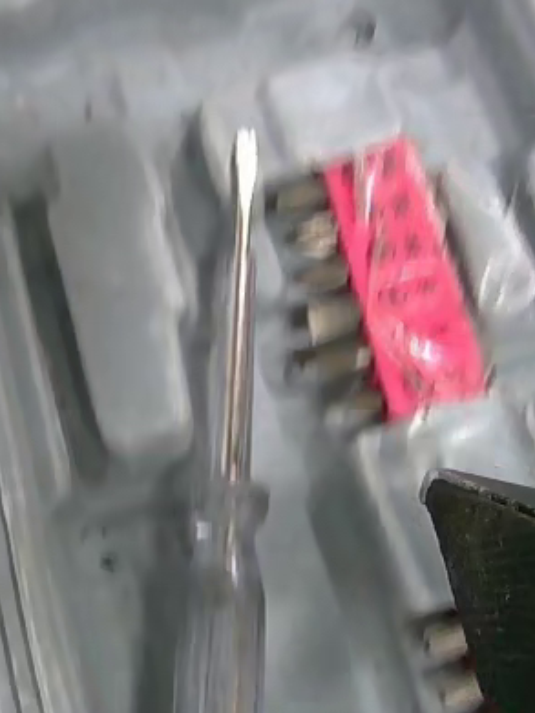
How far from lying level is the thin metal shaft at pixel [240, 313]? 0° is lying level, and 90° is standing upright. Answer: 3°
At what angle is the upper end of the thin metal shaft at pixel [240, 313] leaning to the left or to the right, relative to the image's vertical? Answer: right by 2°
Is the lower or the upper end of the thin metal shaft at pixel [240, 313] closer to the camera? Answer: lower
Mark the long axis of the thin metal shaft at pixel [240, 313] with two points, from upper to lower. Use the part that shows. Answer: [246, 130] and [235, 483]
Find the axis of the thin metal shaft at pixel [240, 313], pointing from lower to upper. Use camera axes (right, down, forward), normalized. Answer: x=0.02, y=-0.96, z=0.26
